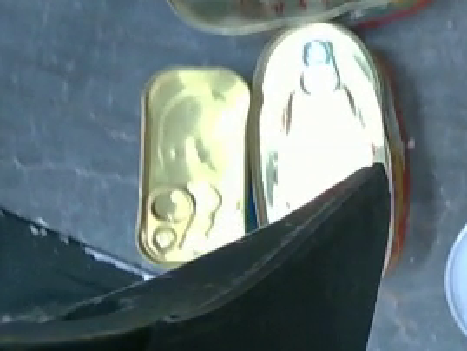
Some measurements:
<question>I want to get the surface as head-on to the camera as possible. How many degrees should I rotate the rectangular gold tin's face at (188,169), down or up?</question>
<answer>Turn it 1 degree up.</answer>
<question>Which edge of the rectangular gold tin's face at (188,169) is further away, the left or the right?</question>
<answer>Left.</answer>
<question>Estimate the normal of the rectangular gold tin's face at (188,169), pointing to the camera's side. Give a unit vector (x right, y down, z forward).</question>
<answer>[-0.39, 0.02, -0.92]</answer>
